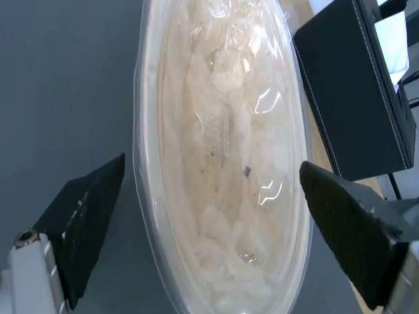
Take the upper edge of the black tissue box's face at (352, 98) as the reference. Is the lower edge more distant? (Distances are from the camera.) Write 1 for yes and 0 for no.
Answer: 1
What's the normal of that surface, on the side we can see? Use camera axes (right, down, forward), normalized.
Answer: x=-0.58, y=0.42, z=-0.70
